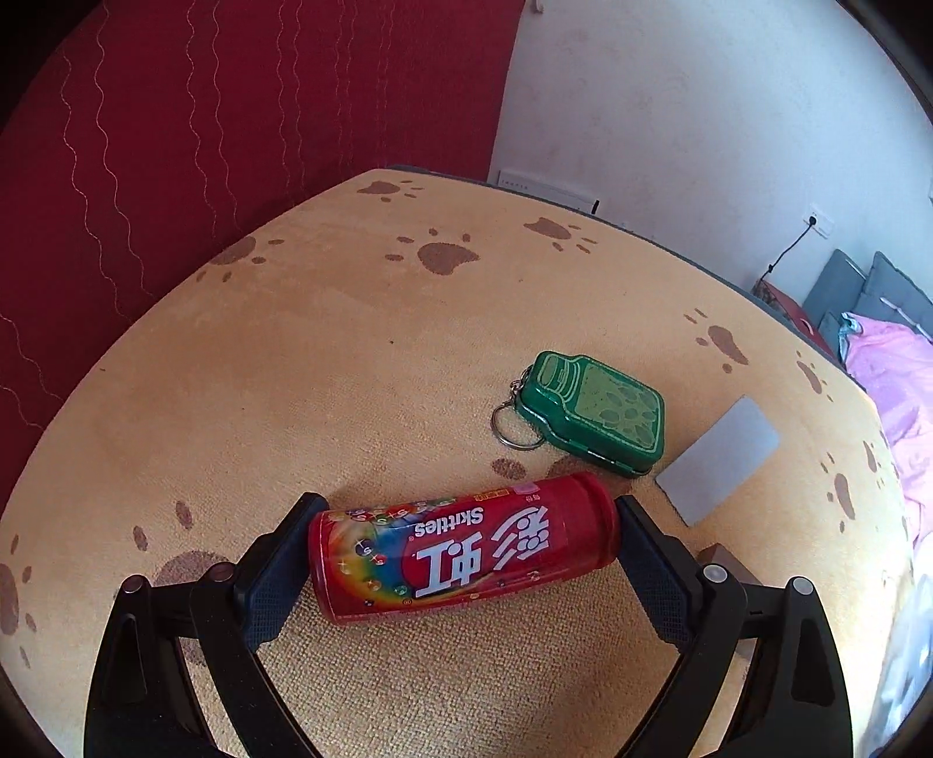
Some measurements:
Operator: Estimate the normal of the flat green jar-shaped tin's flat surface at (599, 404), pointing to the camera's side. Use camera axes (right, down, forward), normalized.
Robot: (0.18, -0.61, -0.77)
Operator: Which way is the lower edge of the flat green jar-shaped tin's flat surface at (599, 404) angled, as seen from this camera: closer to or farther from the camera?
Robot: closer
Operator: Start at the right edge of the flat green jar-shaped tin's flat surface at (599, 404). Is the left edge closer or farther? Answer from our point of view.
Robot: closer
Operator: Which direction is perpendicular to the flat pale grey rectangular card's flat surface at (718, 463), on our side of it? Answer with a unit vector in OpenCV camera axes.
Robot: (-0.48, -0.26, -0.84)
